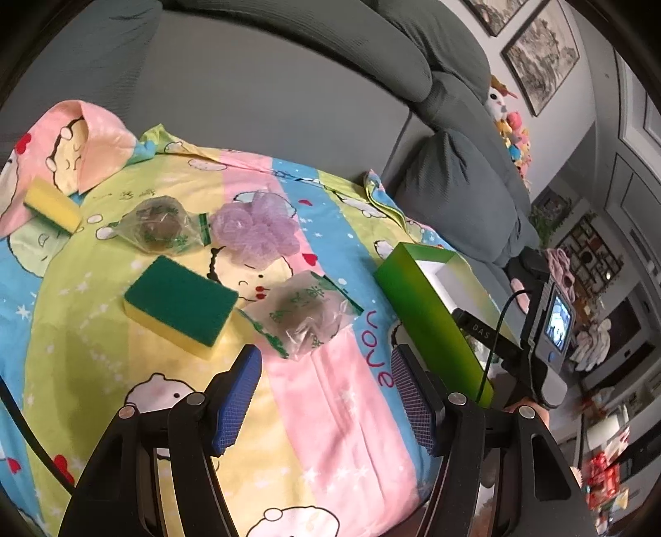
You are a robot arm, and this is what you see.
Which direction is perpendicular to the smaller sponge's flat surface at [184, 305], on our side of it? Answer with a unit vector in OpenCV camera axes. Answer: [0.44, -0.67, -0.60]
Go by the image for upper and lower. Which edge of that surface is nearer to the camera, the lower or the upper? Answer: lower
